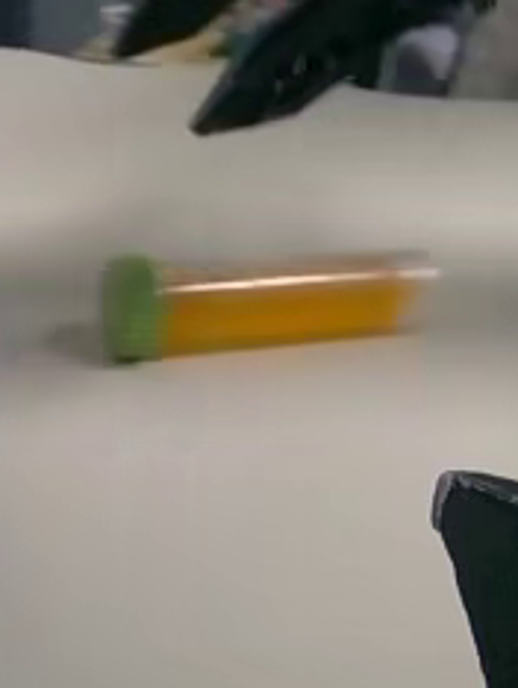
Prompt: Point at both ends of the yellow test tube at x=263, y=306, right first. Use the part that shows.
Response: x=435, y=292 and x=103, y=319

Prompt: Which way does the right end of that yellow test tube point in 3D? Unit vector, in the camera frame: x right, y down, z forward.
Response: x=0.91, y=-0.07, z=0.41

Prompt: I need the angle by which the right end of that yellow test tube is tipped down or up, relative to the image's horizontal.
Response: 5 degrees up

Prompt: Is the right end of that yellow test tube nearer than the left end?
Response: No

